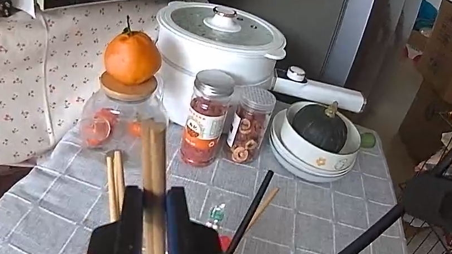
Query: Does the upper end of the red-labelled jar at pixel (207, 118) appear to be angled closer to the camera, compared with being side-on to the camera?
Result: Yes.
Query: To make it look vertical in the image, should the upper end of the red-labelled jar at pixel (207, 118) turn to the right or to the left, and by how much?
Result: Turn it to the left by 13 degrees.
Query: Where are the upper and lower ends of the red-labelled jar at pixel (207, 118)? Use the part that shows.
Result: (217, 69) and (195, 166)
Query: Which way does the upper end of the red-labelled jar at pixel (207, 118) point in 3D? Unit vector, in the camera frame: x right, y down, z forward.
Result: x=0.22, y=-0.85, z=-0.48
